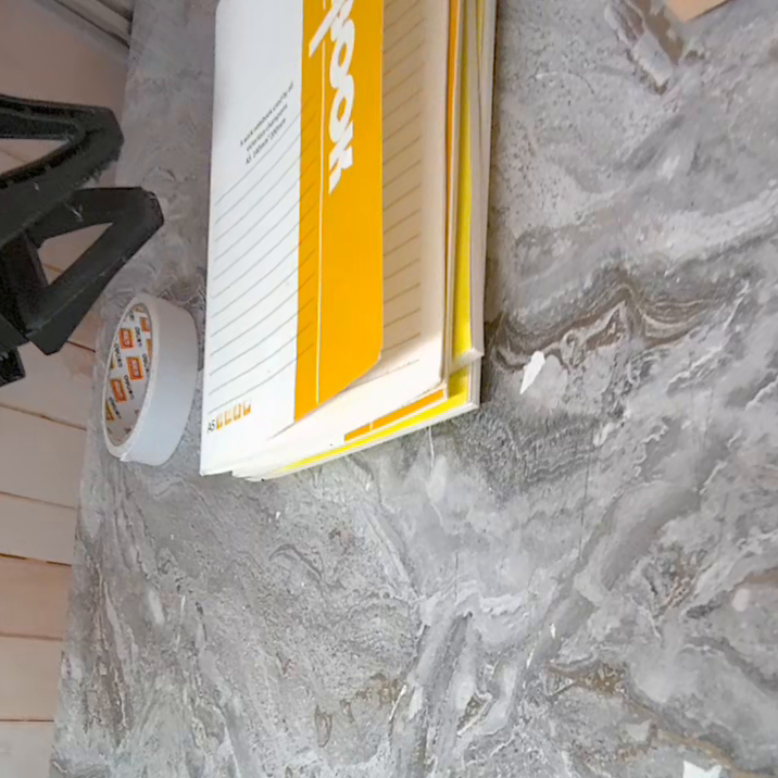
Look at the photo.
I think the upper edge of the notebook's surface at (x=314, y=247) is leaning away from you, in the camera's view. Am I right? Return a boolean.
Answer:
true
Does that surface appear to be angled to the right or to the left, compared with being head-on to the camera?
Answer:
left
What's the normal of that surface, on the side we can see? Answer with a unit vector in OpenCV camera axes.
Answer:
x=-0.78, y=-0.23, z=-0.59
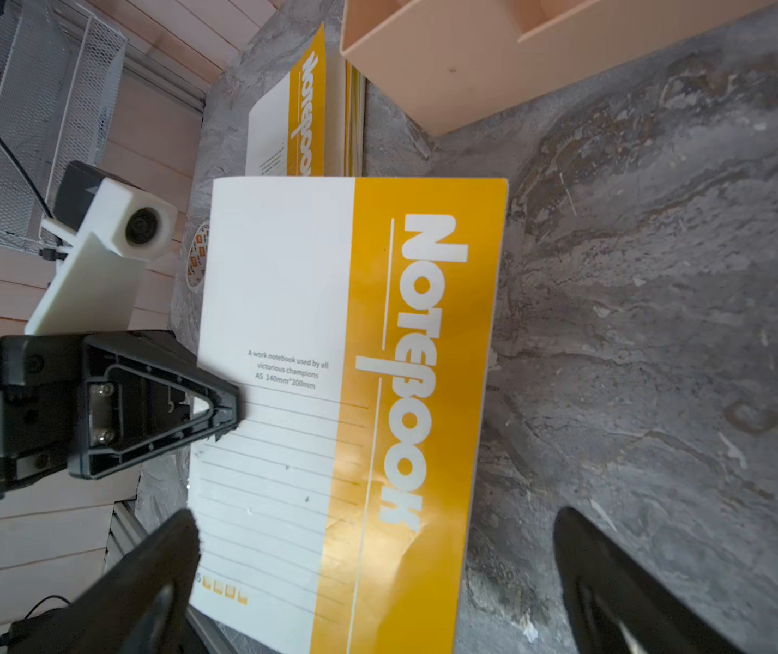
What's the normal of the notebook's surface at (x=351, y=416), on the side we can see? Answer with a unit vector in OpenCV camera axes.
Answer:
x=-0.34, y=0.00, z=-0.94
